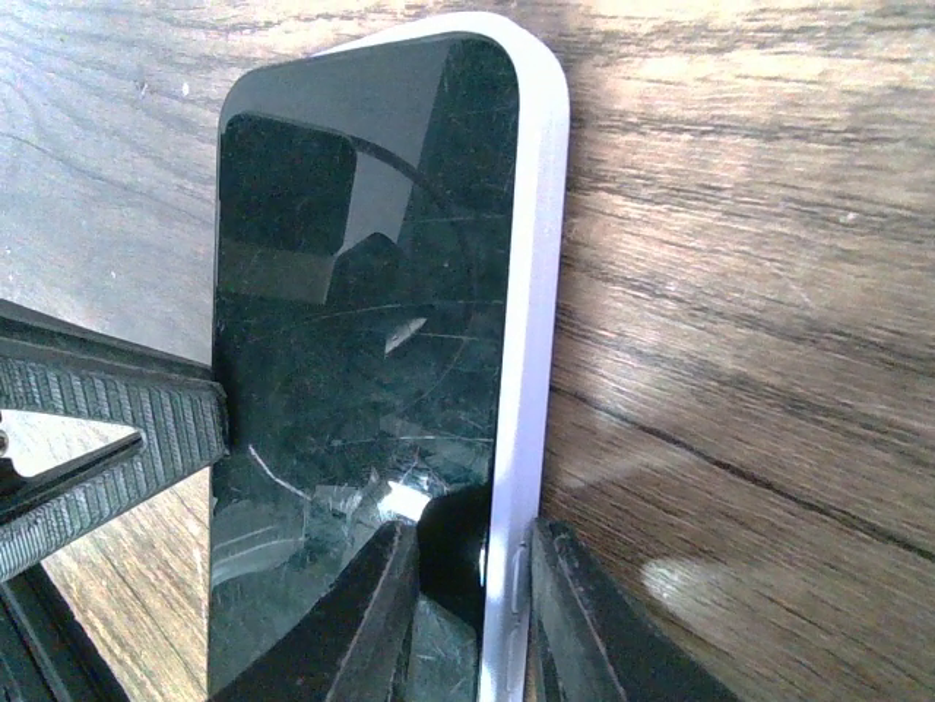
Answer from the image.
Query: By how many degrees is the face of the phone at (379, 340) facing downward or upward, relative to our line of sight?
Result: Down by 3°
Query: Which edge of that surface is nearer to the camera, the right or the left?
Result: Right
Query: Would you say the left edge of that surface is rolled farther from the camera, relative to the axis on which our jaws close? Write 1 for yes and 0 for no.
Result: 1
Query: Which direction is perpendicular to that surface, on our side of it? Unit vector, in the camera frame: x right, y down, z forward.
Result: [-0.55, 0.06, -0.83]
